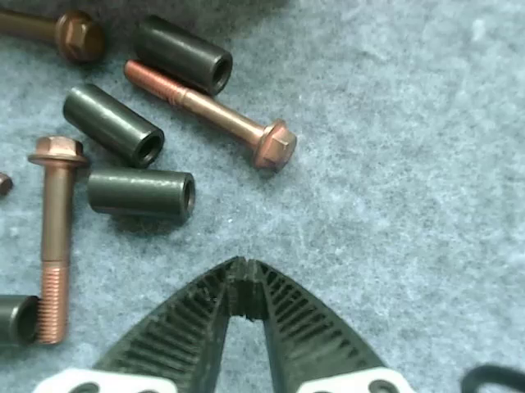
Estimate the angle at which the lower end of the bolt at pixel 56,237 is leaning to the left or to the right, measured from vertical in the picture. 2° left
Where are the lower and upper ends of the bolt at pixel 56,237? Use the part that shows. 52,343 and 60,136
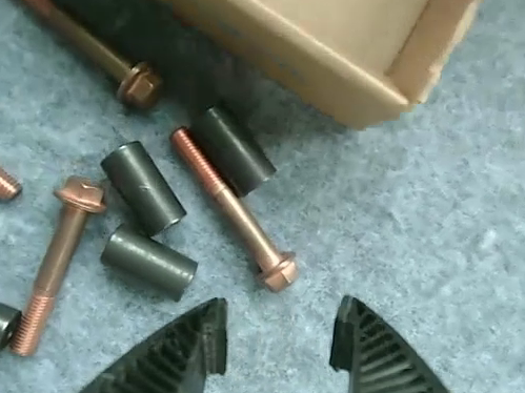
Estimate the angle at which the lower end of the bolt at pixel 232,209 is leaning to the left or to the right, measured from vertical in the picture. 37° right
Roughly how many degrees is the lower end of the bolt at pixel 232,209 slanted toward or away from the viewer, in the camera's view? 4° toward
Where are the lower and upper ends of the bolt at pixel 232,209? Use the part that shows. 289,285 and 175,131
